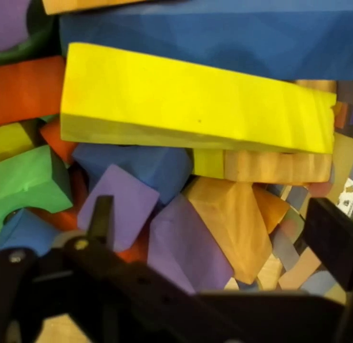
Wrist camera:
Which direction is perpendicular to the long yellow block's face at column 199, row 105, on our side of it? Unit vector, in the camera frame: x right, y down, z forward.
x=0.27, y=-0.04, z=-0.96
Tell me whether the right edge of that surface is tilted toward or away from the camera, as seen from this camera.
away
